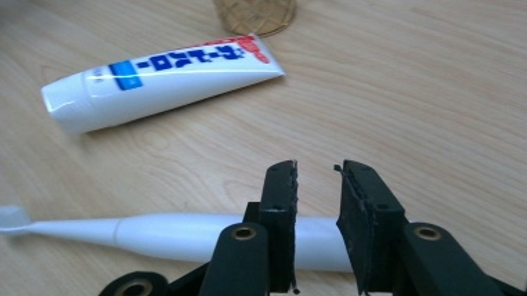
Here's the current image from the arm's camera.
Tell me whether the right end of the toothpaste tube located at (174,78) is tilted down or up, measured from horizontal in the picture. Up.
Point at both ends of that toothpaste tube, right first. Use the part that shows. (277,50) and (49,113)
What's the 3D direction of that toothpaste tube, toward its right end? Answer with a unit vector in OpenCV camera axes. [0.92, -0.34, 0.20]
